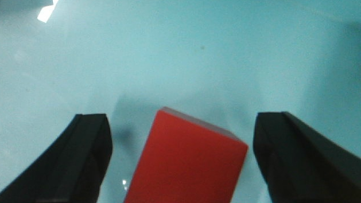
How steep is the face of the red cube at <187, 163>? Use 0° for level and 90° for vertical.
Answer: 2 deg
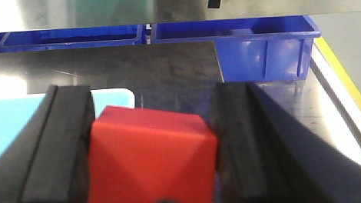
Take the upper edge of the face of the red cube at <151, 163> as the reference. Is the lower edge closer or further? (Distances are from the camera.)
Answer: further
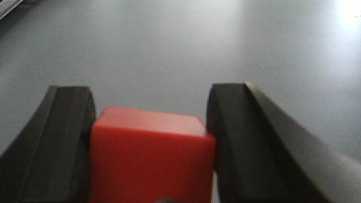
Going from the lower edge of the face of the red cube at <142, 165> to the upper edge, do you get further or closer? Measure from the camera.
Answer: closer
